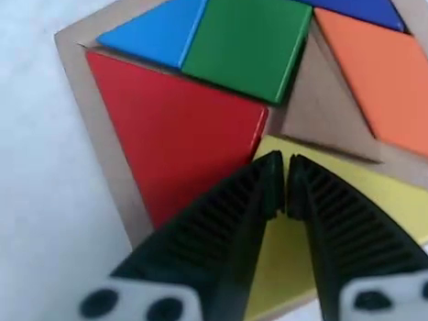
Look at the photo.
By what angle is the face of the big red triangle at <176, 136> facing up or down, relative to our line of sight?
6° up

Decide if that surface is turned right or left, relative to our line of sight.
Left

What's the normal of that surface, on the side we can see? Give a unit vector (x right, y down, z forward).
[-0.31, -0.03, -0.95]

